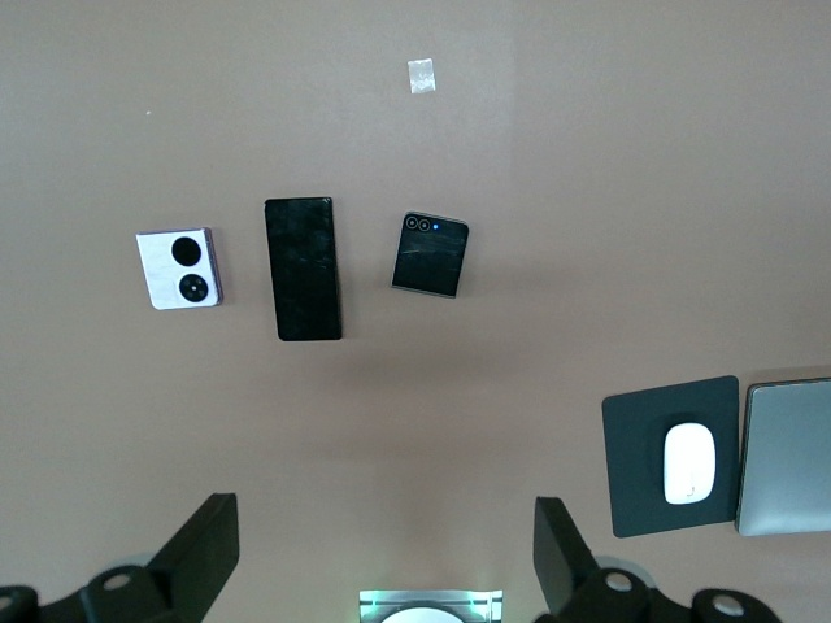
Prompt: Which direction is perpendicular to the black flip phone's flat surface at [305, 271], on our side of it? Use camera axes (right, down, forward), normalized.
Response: x=-0.01, y=0.28, z=-0.96

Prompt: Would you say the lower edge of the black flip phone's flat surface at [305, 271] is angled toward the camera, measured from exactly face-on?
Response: Nope.

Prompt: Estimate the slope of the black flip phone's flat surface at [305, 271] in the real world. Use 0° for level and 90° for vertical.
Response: 0°.

